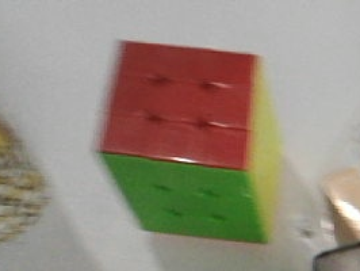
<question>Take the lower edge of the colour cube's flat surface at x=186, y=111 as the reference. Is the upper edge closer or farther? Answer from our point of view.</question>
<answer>Farther</answer>
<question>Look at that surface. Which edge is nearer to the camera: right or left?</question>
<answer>Right</answer>
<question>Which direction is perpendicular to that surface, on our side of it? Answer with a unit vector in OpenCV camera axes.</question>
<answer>x=-0.19, y=-0.59, z=-0.78</answer>
